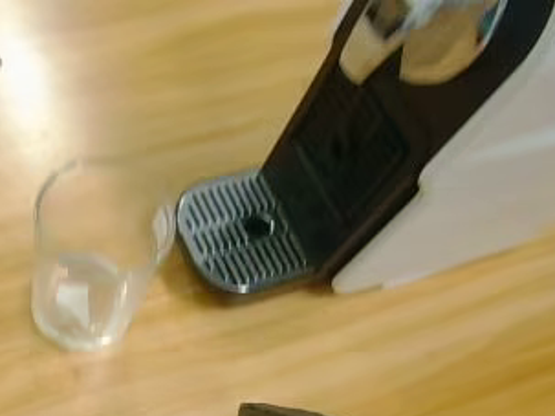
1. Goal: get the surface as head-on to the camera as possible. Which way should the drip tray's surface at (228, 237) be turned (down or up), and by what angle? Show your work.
Normal (right, down, forward): [0.41, -0.59, -0.69]
Result: turn it 38° down
